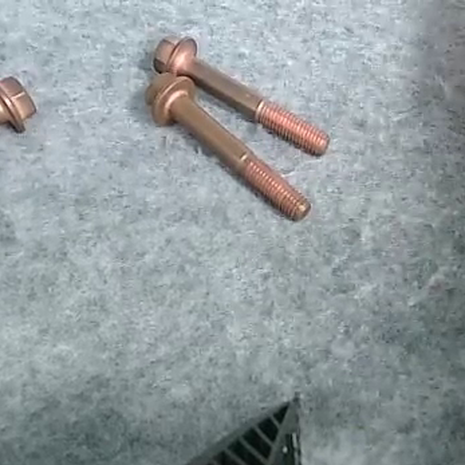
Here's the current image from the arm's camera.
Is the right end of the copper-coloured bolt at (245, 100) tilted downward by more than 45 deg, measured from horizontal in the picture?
no
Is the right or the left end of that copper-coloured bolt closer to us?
right
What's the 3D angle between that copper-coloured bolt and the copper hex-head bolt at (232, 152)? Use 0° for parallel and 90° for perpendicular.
12 deg
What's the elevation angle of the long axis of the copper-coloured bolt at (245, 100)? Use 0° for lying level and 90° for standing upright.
5 deg
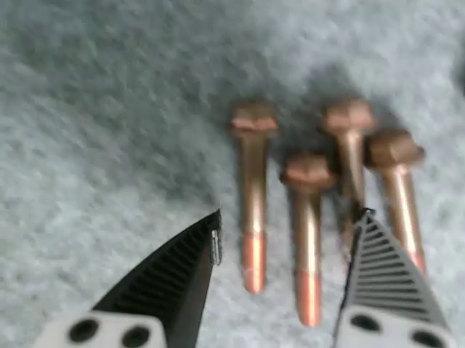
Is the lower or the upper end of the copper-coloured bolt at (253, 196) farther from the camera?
lower
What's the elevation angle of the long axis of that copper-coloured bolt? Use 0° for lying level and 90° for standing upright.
0 deg
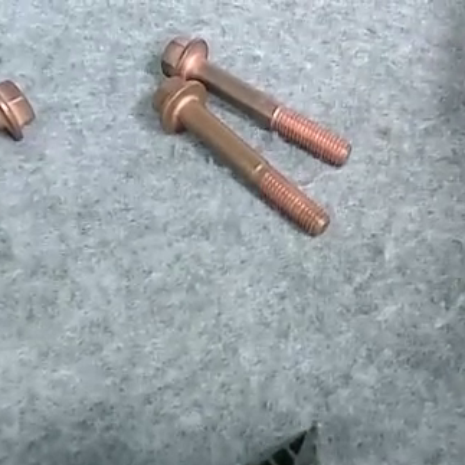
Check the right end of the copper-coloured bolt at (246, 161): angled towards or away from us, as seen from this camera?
towards
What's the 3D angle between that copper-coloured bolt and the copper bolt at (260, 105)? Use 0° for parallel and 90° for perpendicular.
12 deg
